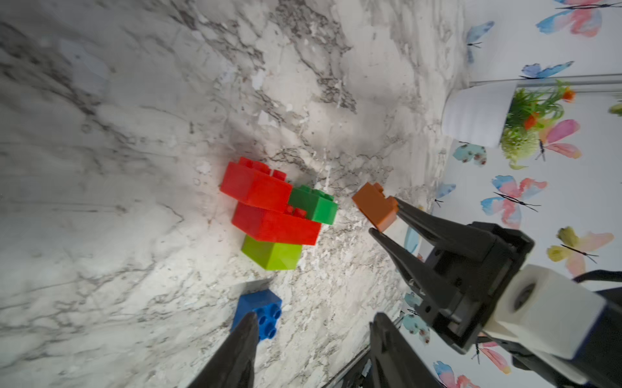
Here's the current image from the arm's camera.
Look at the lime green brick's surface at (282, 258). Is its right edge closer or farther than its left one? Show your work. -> Normal (right, down, forward): [0.70, 0.28, -0.65]
Result: Farther
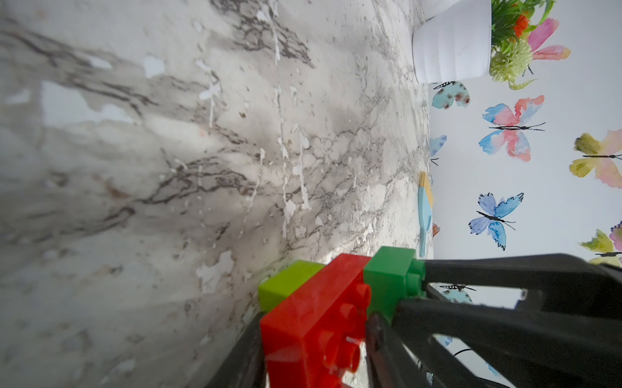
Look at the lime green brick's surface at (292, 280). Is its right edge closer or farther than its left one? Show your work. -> Normal (right, down, forward): [-0.13, -0.99, -0.11]
Result: Closer
